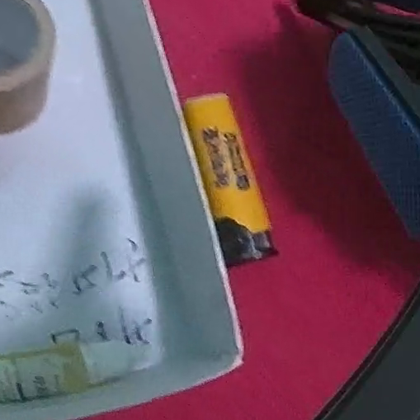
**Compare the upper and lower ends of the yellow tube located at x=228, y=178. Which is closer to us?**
the lower end

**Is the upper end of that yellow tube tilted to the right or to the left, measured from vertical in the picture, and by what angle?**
to the left by 16 deg

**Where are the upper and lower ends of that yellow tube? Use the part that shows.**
x=203, y=94 and x=252, y=262

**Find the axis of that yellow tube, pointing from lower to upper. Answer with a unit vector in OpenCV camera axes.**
[-0.26, -0.96, 0.14]

